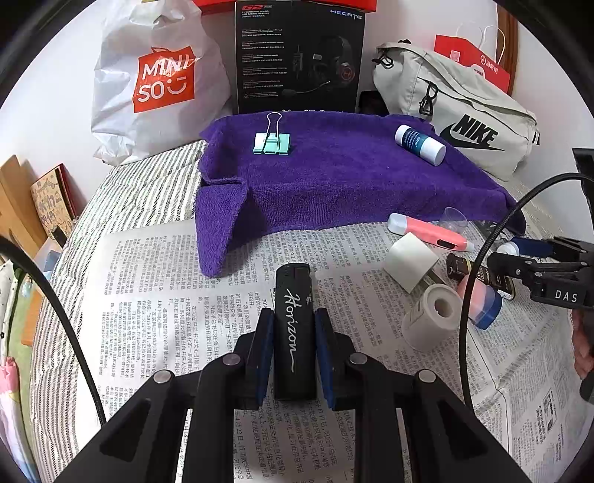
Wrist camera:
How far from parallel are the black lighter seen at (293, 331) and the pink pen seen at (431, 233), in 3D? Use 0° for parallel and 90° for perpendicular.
72°
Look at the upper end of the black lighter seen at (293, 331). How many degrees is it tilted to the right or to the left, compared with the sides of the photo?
1° left
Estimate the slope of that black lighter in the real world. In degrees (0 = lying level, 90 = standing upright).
7°
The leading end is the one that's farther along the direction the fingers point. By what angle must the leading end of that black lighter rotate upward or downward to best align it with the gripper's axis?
turn it 42° down
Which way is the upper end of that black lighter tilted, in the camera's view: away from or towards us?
away
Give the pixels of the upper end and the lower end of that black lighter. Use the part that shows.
(292, 262) and (294, 400)
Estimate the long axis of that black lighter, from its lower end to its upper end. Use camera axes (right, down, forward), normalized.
(-0.02, -0.80, 0.60)
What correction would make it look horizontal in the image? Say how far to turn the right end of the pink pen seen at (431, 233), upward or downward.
turn it 19° up
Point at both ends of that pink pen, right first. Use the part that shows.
(473, 249) and (388, 219)
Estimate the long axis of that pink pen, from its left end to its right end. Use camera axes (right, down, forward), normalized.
(0.96, 0.25, -0.15)
